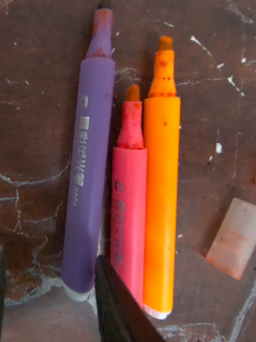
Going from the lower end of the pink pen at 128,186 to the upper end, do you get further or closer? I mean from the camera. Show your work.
Ends: upper 131,84; lower 125,302
Axis, lower to upper (right, down, forward): x=0.05, y=-0.99, z=-0.15
Result: closer
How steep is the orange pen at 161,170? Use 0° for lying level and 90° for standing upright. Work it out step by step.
Ends: upper 164,36; lower 158,319
Axis, lower to upper (right, down, forward): x=0.03, y=-0.98, z=-0.17
Up: x=0.49, y=0.20, z=-0.85
Result: 2 degrees
